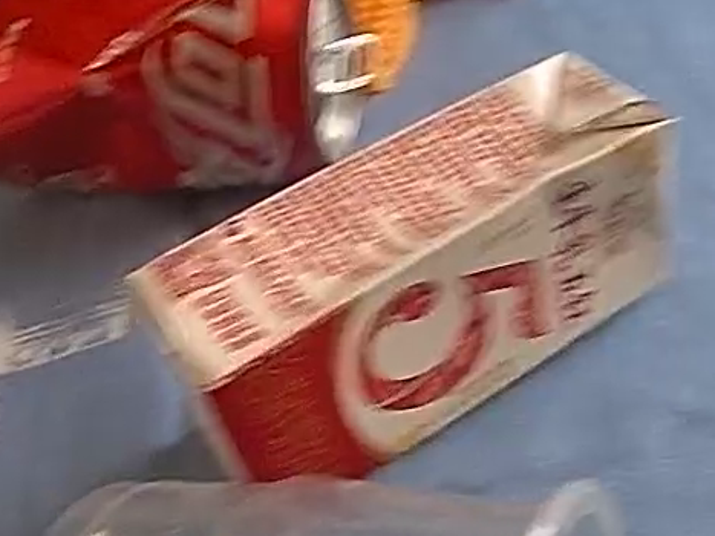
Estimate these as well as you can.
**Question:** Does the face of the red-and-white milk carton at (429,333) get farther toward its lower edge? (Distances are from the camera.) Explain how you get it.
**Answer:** Normal (right, down, forward): [0.53, 0.50, -0.68]
Result: yes

